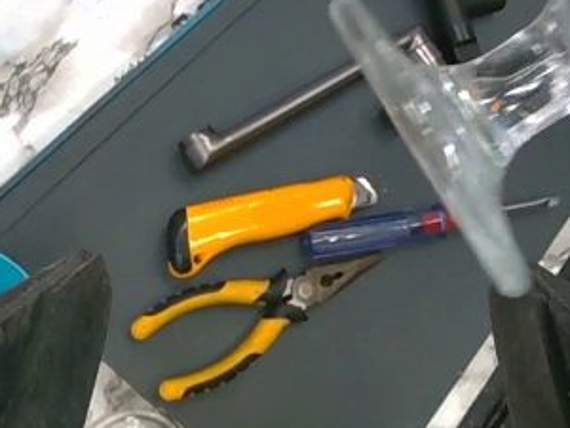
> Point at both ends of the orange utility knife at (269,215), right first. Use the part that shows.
(374,187) and (161,244)
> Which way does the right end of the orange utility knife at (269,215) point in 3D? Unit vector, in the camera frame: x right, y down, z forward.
(0.90, -0.24, 0.37)
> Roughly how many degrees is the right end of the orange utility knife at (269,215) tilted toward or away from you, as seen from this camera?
away from me by 21°
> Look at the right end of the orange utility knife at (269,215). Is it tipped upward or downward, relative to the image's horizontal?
upward
